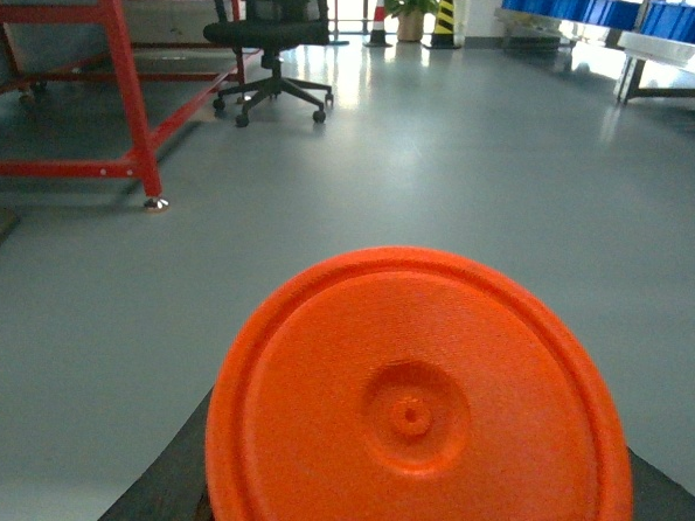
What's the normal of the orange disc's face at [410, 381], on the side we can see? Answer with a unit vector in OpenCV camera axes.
x=0.01, y=-0.11, z=-0.99
